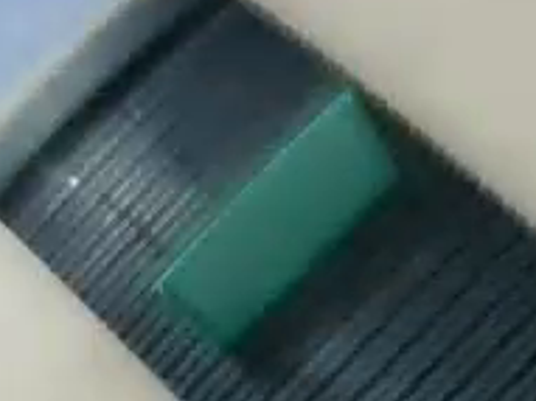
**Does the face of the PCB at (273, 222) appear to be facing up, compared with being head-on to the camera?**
Nope

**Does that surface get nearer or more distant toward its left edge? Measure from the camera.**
Nearer

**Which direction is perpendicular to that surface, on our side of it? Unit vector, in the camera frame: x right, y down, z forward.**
(0.61, 0.51, -0.61)

